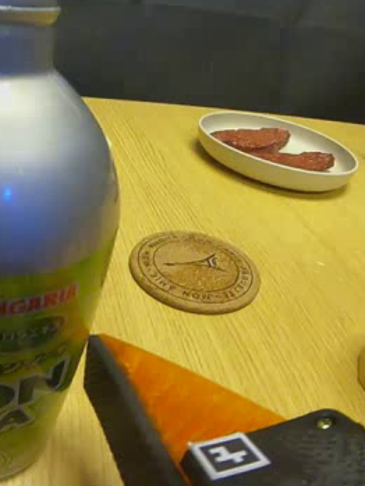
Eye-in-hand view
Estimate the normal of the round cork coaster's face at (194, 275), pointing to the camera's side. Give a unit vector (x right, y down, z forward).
x=0.24, y=-0.81, z=-0.54
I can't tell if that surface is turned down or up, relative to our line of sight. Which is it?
Up.
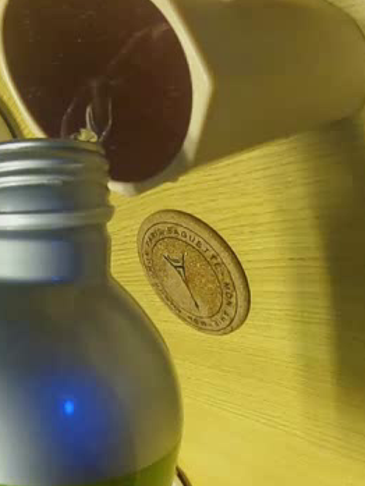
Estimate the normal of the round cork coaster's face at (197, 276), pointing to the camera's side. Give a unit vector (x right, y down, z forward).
x=-0.69, y=0.40, z=-0.60
